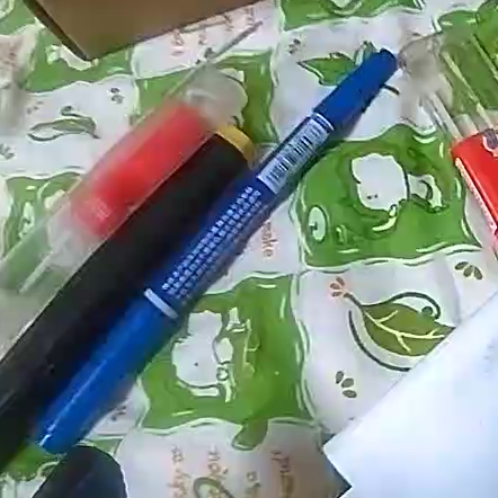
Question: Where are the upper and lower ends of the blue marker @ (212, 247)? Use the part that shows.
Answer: (391, 52) and (45, 451)

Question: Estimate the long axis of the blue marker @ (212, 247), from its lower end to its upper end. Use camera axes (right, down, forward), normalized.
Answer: (0.65, -0.75, 0.11)

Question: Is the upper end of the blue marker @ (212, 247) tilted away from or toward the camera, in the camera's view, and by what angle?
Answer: 5° away.

